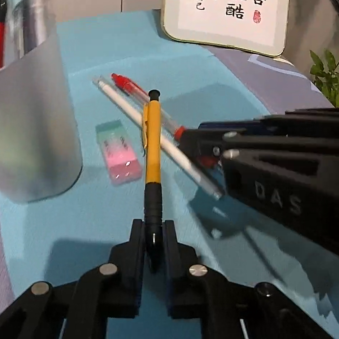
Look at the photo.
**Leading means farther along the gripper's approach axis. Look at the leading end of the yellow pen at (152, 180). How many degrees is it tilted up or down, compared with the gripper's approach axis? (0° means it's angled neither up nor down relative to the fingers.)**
46° up

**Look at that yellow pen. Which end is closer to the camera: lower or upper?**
the lower end

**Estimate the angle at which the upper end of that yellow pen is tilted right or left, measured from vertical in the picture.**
1° left

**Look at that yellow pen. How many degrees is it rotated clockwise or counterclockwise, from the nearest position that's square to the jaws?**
2° counterclockwise

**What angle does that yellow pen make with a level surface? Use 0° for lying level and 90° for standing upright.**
2°

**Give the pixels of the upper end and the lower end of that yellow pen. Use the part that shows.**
(151, 90) and (154, 271)

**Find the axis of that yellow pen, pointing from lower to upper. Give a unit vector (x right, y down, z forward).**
x=-0.05, y=-0.87, z=0.49

